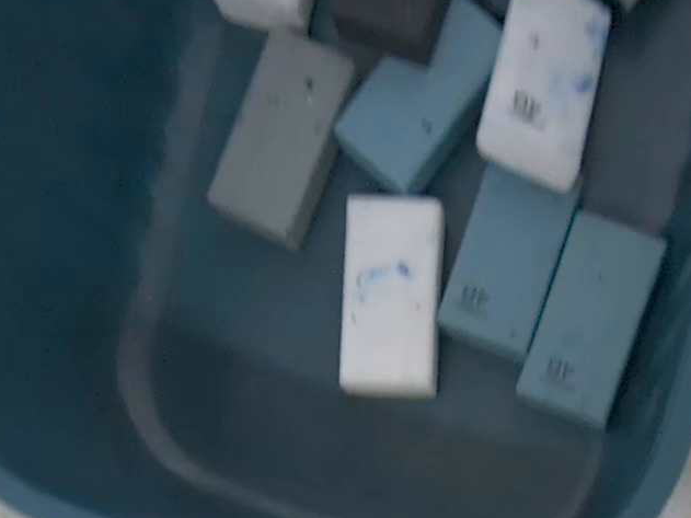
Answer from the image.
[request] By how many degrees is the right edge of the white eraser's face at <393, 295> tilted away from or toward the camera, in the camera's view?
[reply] 14° toward the camera
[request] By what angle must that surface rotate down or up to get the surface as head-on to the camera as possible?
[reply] Turn it 20° down
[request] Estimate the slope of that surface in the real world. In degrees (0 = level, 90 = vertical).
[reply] 1°
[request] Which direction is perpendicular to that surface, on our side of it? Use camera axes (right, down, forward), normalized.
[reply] (-0.28, -0.36, -0.89)
